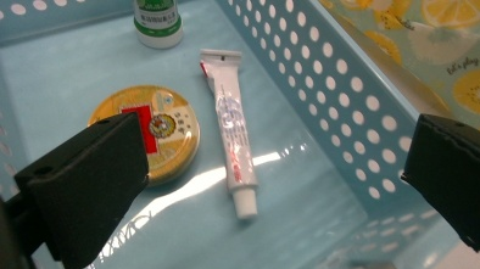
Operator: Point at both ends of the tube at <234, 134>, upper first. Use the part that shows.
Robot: <220, 46> and <249, 218>
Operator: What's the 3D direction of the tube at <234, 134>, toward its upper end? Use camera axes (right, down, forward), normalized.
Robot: [-0.15, -0.86, 0.48]
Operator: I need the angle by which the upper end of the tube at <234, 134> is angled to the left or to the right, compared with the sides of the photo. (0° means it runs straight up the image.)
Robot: To the left by 9 deg
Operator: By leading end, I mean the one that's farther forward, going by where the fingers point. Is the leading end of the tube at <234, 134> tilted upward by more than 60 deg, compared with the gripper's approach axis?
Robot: No
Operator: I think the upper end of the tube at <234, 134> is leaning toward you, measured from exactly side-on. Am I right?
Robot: No
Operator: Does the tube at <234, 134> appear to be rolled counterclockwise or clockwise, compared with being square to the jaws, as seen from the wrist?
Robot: Counterclockwise
